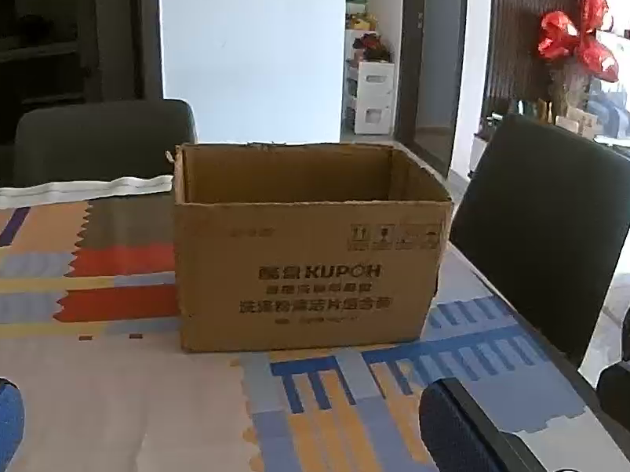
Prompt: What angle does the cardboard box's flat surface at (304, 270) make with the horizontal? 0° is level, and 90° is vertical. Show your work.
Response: Normal (right, down, forward): x=0.18, y=0.49, z=-0.85
Up: x=0.08, y=-0.89, z=-0.46
Result: 88°

